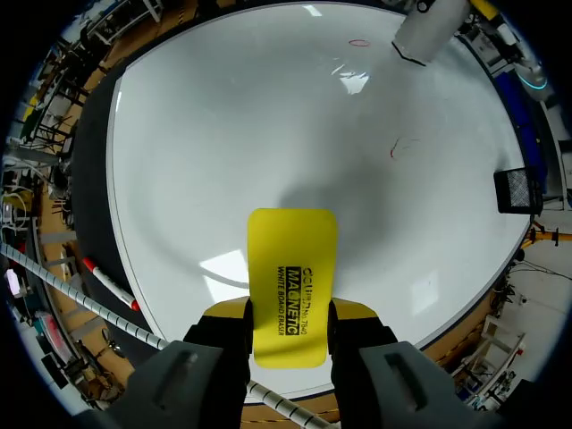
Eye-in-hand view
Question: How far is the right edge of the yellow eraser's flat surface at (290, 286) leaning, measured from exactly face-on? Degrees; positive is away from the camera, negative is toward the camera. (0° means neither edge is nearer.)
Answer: 2

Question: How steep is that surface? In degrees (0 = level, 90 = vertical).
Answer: 3 degrees

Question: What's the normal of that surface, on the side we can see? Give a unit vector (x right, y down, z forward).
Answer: (0.00, -0.06, -1.00)

